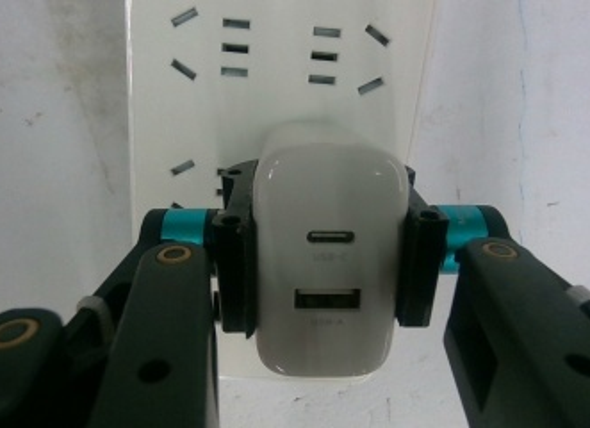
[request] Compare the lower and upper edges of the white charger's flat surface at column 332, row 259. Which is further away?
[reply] Lower
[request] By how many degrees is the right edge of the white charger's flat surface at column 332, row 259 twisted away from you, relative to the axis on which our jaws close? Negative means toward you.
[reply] 0
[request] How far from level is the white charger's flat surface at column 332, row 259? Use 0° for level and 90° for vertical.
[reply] 1°
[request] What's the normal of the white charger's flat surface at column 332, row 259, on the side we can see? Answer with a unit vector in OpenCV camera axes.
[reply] x=0.04, y=0.28, z=-0.96
